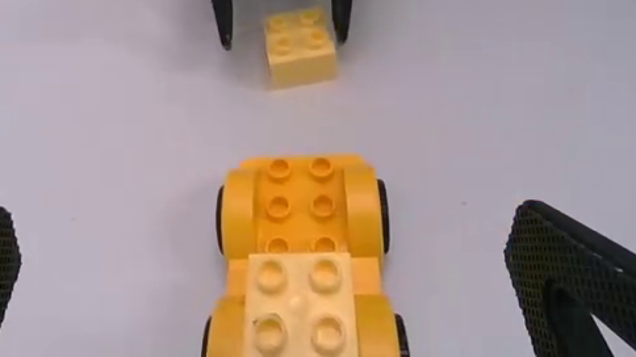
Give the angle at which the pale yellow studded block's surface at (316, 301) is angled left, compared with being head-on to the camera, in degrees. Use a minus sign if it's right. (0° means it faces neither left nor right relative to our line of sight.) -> 3
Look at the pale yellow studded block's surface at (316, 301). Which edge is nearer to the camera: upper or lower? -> the lower edge
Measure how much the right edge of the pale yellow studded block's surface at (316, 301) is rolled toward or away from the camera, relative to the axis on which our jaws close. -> toward the camera by 8 degrees
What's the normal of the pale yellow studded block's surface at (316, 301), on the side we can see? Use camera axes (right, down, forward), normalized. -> [-0.06, -0.54, -0.84]
